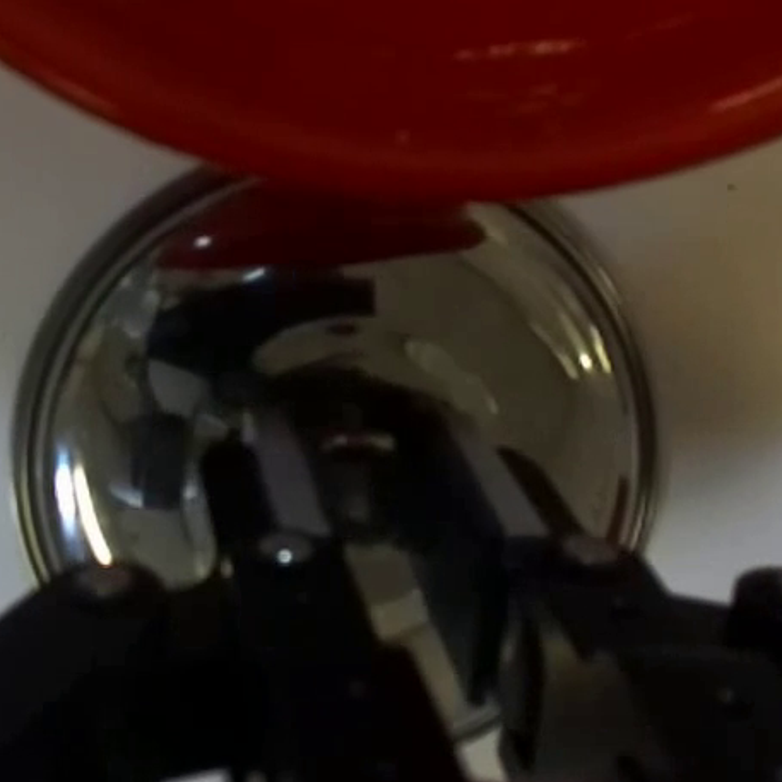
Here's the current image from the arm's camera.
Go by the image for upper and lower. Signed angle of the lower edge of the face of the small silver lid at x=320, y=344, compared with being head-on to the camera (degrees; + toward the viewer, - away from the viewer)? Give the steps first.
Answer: Normal (right, down, forward): x=0.22, y=0.15, z=-0.97
Result: -6
